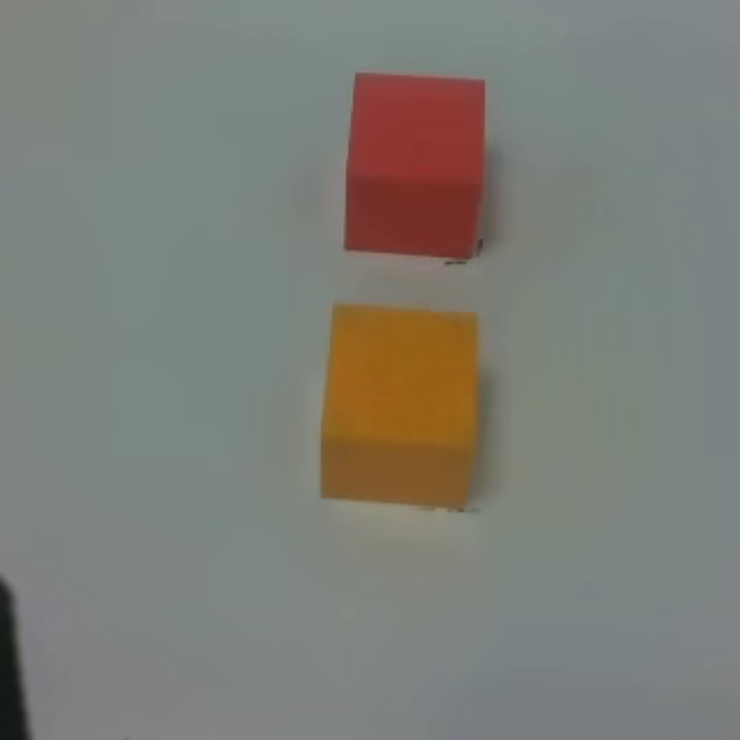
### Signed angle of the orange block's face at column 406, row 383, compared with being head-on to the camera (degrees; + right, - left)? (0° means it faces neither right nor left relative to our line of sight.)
4

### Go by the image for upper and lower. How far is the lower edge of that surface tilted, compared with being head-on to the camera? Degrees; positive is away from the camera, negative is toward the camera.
-26

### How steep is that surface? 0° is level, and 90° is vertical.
4°

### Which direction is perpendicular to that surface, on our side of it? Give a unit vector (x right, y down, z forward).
[0.04, -0.44, -0.89]

